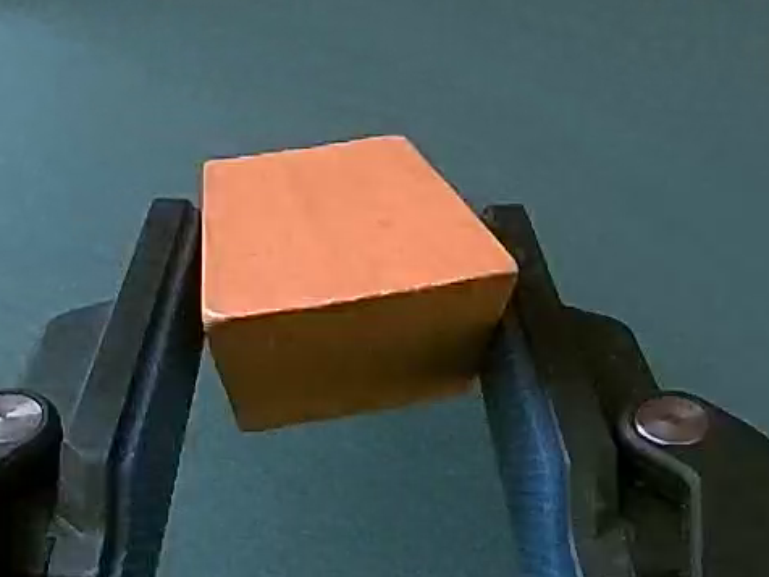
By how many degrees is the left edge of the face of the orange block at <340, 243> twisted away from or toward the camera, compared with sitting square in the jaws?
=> 6° away
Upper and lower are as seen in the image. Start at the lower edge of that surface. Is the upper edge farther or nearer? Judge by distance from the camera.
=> farther
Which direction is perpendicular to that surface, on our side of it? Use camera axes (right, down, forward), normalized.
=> x=-0.07, y=-0.82, z=-0.57
